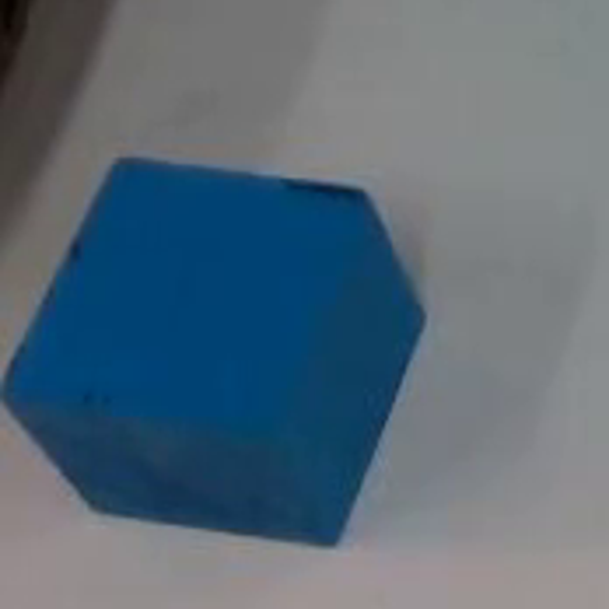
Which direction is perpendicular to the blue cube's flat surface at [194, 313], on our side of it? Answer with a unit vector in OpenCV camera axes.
(-0.29, -0.47, -0.83)
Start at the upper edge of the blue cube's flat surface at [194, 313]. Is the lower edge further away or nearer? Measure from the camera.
Nearer.
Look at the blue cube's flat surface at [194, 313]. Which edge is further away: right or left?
Left.
